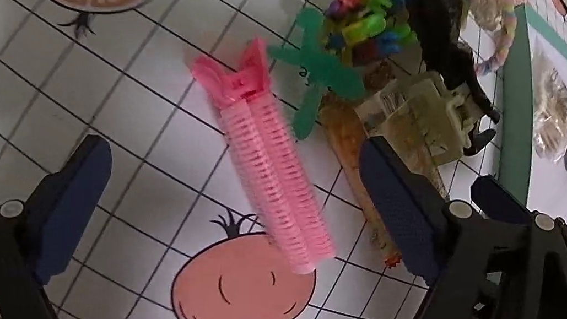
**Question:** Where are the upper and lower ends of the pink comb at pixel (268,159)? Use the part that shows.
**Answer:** (221,47) and (314,270)

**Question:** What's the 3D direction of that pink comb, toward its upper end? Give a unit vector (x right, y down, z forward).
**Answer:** x=-0.38, y=-0.91, z=-0.17

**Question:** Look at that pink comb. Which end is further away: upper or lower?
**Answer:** Lower.

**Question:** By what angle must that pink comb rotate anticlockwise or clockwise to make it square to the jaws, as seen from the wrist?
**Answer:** Turn it 25 degrees clockwise.

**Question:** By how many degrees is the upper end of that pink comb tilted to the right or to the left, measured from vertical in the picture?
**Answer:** 23 degrees left.

